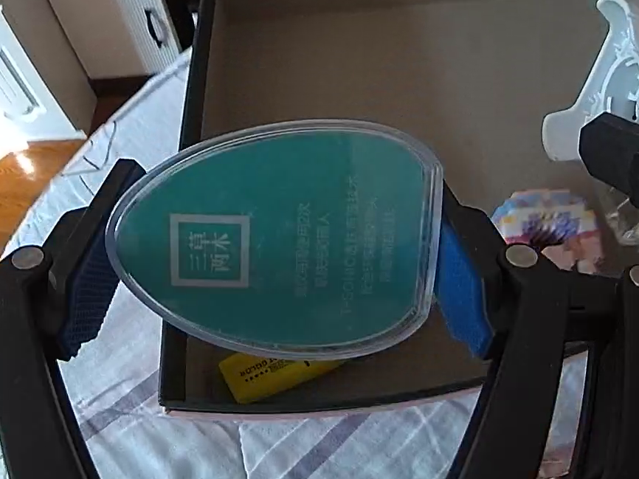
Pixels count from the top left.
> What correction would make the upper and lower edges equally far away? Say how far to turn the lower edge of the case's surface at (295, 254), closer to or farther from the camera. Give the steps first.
Normal (right, down, forward): (0.12, 0.08, -0.99)
Result: Turn it closer to the camera by 7°.
